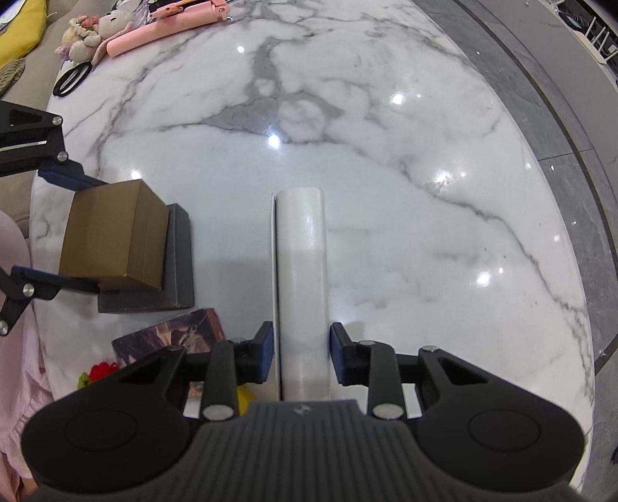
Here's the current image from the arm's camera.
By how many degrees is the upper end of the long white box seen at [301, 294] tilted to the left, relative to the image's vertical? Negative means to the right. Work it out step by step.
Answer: Ends: upper [298, 187]; lower [305, 401]
Result: 2
